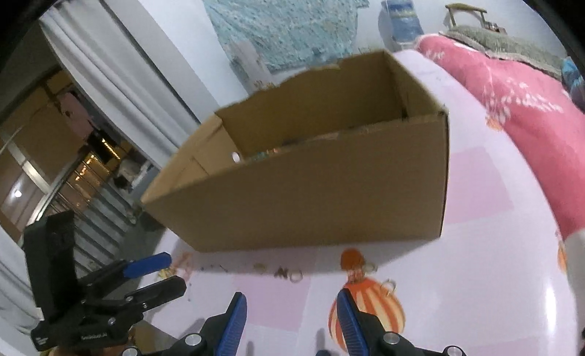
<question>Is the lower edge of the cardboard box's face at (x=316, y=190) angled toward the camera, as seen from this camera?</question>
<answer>Nope</answer>
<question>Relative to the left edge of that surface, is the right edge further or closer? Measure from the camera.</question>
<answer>Closer</answer>
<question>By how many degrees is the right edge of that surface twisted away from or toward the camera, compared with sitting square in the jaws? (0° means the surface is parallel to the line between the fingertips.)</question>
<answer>Toward by 11 deg</answer>
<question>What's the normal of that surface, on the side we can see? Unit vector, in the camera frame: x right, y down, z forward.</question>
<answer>x=-0.18, y=0.70, z=-0.69</answer>
